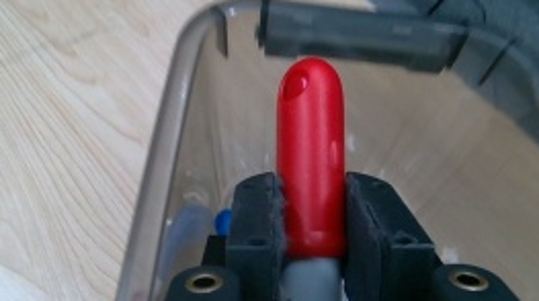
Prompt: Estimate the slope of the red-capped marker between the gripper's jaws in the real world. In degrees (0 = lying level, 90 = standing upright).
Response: 12°

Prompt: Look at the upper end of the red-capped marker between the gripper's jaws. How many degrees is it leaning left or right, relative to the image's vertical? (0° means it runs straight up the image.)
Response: 2° left

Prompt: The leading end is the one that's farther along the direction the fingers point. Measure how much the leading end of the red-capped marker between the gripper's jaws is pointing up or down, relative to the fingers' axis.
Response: 55° up

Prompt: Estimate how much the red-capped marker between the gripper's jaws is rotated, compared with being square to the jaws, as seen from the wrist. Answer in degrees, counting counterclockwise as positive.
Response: 0

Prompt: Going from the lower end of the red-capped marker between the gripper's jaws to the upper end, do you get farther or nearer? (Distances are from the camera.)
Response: farther

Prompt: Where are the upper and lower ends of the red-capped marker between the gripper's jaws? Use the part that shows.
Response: (310, 58) and (316, 259)

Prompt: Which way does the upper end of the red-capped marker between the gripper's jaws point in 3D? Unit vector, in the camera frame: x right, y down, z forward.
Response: (0.00, -0.93, 0.36)

